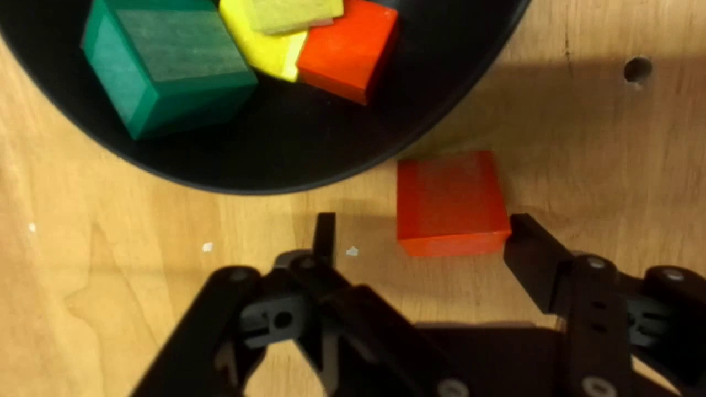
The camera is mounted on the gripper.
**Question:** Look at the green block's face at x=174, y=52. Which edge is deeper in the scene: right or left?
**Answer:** right

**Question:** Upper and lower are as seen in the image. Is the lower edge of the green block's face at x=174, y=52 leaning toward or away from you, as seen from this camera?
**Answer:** toward

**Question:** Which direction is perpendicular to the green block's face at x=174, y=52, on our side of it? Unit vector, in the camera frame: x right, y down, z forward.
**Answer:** x=0.63, y=-0.37, z=-0.68

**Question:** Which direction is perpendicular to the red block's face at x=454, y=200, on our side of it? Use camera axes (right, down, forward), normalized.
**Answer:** x=-0.23, y=-0.70, z=-0.67

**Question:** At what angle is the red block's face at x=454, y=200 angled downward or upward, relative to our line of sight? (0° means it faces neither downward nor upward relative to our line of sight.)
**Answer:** up by 45 degrees

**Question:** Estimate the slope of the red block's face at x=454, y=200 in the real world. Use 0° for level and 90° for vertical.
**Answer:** 60 degrees

